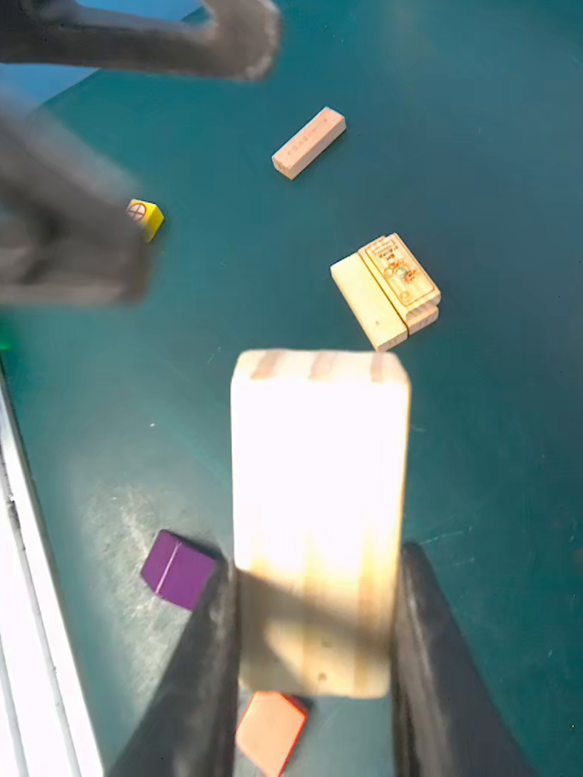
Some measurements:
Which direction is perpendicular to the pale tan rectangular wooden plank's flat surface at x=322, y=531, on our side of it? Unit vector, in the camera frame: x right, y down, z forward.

[-0.05, 0.33, -0.94]

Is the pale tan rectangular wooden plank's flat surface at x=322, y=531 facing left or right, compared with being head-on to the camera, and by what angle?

0°.

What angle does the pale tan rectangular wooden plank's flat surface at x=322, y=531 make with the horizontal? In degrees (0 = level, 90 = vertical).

41°.

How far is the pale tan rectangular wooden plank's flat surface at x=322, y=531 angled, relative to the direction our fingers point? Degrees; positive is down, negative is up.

-17

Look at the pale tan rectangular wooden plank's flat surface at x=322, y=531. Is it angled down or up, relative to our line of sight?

Down.

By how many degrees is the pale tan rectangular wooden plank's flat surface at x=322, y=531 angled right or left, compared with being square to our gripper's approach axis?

Left by 4°.

